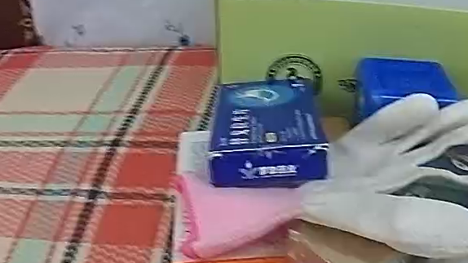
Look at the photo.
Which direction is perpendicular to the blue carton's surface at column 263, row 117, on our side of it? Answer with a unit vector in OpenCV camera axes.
x=-0.09, y=-0.93, z=-0.37
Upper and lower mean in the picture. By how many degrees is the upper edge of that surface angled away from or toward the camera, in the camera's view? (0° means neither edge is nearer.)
away from the camera by 70 deg
